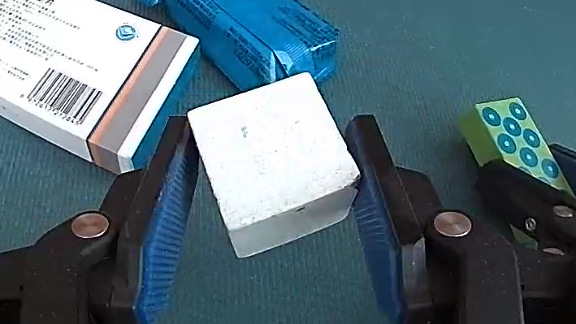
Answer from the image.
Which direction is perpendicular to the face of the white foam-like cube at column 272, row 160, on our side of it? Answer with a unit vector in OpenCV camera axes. [0.03, -0.37, -0.93]
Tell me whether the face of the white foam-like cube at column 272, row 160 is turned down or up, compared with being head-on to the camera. up
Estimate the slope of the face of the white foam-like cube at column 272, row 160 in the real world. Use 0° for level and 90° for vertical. 12 deg
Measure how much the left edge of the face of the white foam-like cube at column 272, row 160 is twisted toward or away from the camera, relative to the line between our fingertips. 0 deg
